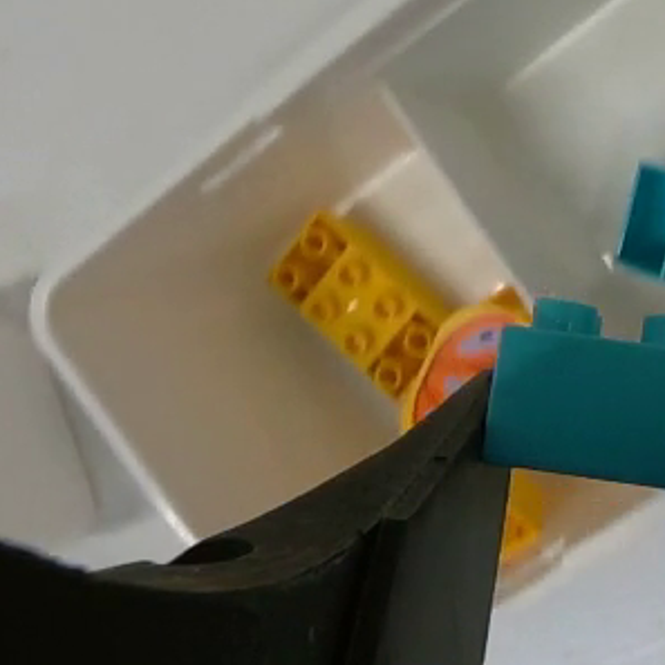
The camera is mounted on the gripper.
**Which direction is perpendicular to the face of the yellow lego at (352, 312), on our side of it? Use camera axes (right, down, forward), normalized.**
x=-0.46, y=0.15, z=-0.87

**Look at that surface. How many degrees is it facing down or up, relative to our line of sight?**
Down by 9°

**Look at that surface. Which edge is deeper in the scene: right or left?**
The left edge

